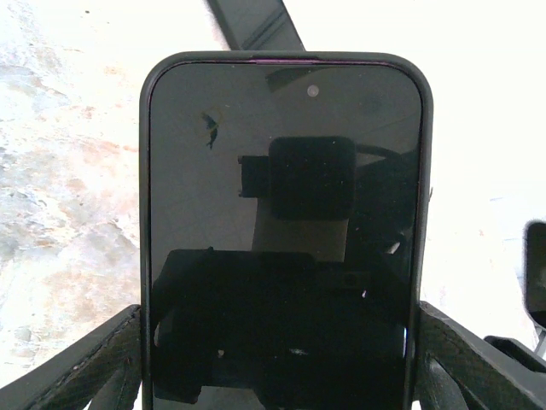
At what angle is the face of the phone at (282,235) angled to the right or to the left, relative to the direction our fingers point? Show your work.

Normal (right, down, forward): (-0.04, 0.07, -1.00)
Fingers: (0.00, -0.46, 0.89)
Result: 2 deg left

